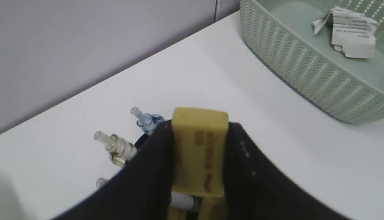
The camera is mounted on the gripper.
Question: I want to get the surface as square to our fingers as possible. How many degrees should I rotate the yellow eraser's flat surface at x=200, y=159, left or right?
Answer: Turn it right by 3 degrees.

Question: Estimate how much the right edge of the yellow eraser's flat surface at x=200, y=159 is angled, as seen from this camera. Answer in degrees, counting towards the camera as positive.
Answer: 3

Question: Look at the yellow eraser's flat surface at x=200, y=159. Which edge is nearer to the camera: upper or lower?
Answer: The upper edge.

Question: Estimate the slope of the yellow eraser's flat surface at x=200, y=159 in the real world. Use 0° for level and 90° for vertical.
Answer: 51 degrees.

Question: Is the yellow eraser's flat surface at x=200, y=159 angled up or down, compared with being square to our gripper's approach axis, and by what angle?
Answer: Up by 4 degrees.

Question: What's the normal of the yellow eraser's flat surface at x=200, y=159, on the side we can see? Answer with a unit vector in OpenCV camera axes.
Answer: [-0.06, 0.43, -0.90]

